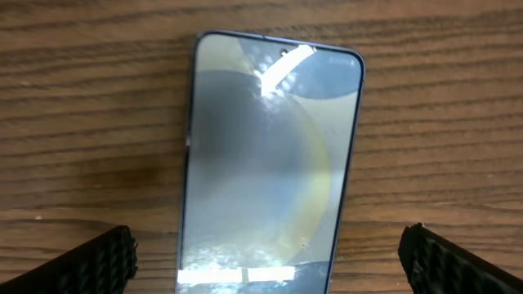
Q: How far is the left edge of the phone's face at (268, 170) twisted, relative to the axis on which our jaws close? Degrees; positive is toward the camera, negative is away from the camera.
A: 7
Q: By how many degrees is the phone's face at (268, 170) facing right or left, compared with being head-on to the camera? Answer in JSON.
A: {"direction": "right", "degrees": 8}
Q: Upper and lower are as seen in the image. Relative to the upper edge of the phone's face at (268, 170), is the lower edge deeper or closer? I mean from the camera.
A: deeper
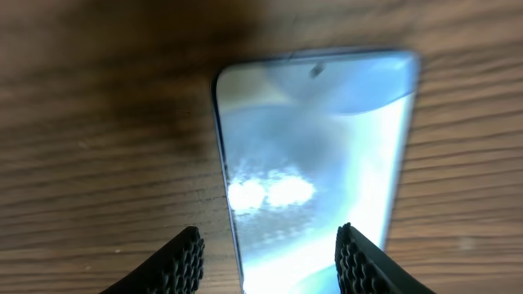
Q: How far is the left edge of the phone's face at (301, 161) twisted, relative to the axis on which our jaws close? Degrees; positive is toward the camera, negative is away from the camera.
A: 4
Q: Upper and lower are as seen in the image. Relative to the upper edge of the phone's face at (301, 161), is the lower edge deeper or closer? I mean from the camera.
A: deeper
